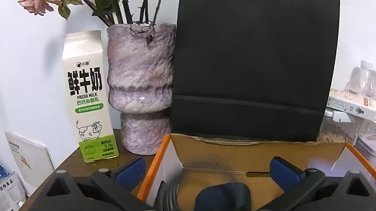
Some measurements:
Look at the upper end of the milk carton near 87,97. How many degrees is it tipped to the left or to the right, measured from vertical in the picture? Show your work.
Ends: upper 81,32; lower 103,160
Result: 9 deg left.
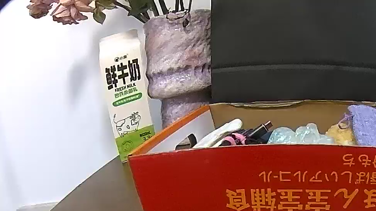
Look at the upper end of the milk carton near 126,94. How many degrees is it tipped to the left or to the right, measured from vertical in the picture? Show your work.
Ends: upper 118,32; lower 140,156
Result: 10 deg left.
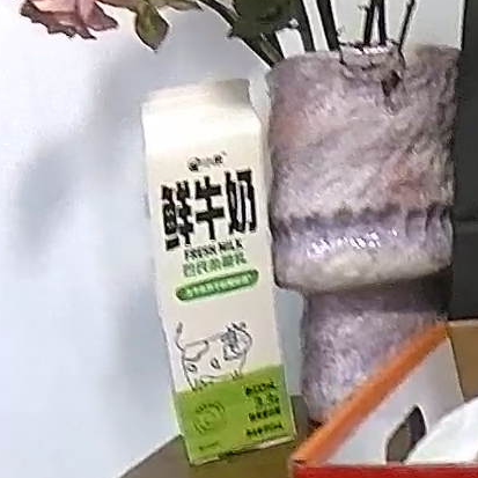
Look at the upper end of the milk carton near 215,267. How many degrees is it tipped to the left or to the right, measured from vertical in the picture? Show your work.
Ends: upper 209,82; lower 237,453
Result: 4 deg left.
